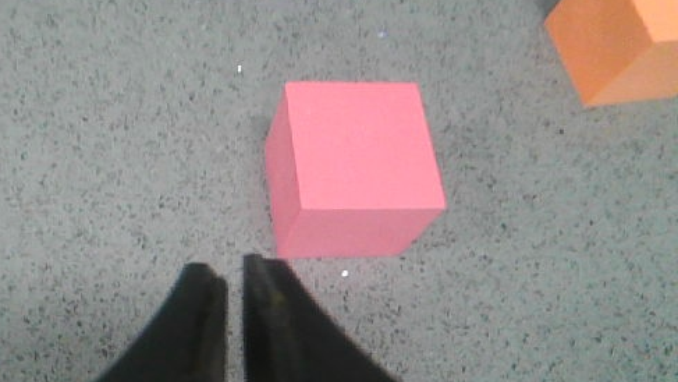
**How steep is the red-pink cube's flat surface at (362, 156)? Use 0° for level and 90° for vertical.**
1°

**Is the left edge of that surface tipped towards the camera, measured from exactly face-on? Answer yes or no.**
yes

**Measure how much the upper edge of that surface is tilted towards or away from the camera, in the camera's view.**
away by 28°

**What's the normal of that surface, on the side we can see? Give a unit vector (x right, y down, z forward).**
x=0.24, y=-0.41, z=-0.88

